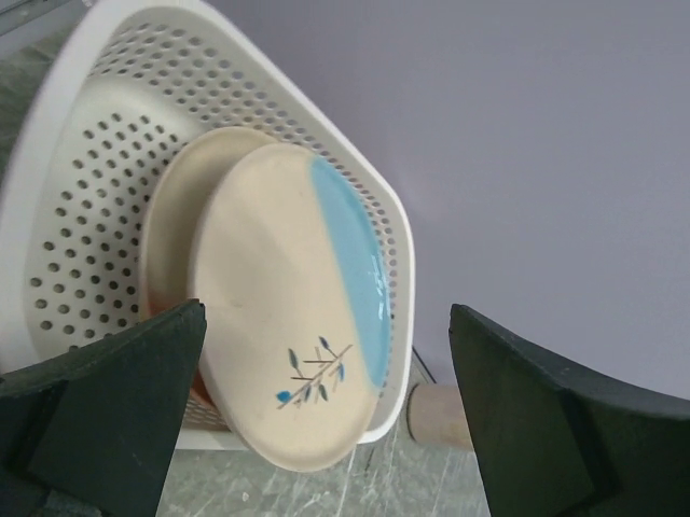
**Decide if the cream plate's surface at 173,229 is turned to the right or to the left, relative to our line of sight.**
to the right

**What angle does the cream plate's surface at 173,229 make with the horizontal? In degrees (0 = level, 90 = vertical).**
8 deg

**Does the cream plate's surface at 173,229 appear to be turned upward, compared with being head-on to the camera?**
yes

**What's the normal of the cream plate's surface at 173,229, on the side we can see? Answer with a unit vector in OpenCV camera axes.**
[0.90, -0.07, -0.42]

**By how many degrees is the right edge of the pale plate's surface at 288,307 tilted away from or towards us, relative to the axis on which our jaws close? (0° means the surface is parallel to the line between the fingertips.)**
away from us by 56 deg

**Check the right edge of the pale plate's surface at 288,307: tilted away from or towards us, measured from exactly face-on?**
away from us

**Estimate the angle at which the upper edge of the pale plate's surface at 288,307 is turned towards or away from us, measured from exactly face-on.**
away from us by 4 deg

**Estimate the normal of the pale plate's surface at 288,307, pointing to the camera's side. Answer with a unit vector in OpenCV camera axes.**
[0.83, -0.11, -0.54]

